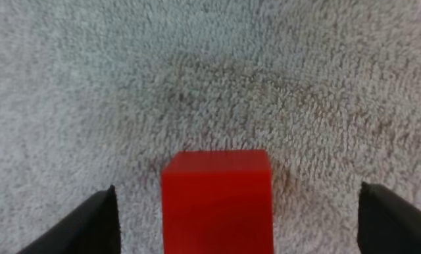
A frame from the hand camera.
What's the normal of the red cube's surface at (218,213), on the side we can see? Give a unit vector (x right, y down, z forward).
(-0.06, 0.13, -0.99)
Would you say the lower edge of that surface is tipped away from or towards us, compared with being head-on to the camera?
Away.
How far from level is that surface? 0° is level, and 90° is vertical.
1 deg.
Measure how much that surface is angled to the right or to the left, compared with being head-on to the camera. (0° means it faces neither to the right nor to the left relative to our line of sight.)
Left by 3 deg.
